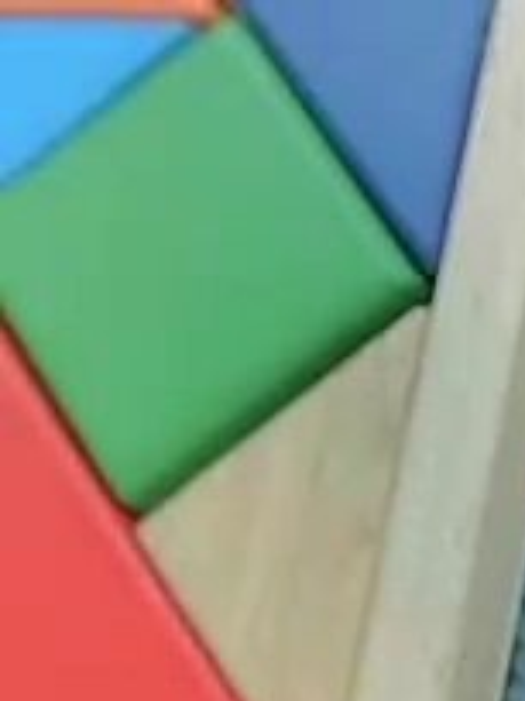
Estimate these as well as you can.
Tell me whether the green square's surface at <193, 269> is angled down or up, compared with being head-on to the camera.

Up

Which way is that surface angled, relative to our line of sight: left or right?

Left

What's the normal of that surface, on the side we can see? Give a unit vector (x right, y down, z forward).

x=-0.55, y=-0.38, z=-0.75

